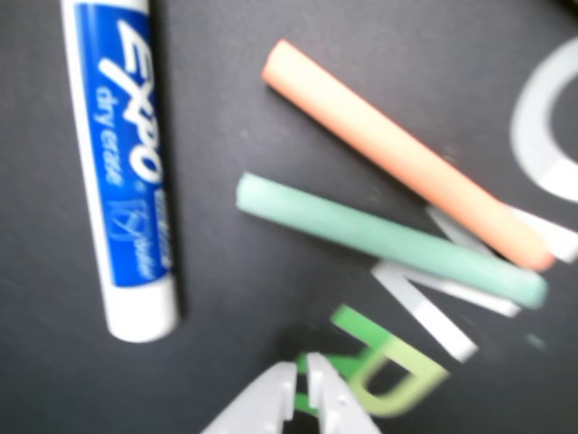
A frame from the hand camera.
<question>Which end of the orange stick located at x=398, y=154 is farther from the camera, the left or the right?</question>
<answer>The right end</answer>
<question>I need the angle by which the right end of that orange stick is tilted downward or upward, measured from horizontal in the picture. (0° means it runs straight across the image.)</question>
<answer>37° downward</answer>
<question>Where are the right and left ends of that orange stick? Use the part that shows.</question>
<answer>x=548, y=266 and x=268, y=57</answer>
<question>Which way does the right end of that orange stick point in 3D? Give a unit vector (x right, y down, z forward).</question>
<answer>x=0.82, y=0.56, z=0.11</answer>
